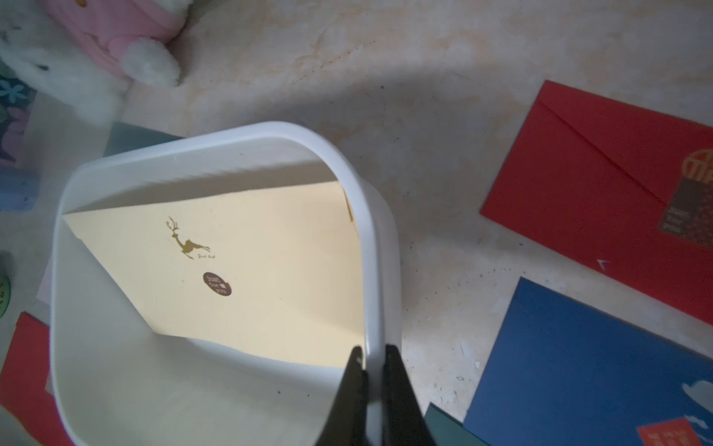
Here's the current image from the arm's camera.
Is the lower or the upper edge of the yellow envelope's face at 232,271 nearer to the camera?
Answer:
Upper
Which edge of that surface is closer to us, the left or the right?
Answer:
Right
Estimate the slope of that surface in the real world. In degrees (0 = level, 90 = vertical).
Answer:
33 degrees
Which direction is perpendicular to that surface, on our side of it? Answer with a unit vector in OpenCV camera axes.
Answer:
x=-0.28, y=0.44, z=-0.86
